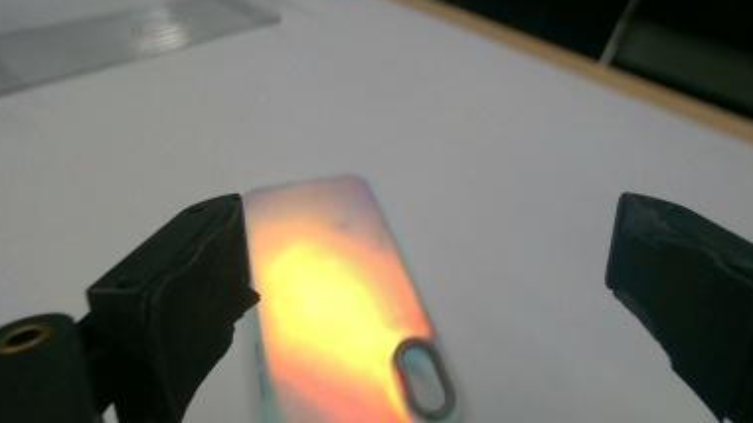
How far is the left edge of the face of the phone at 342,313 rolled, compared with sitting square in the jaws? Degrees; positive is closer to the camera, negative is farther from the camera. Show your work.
Normal (right, down, forward): [0.09, -0.68, -0.73]
Line between the fingertips: [1.00, 0.01, -0.02]
Result: 6
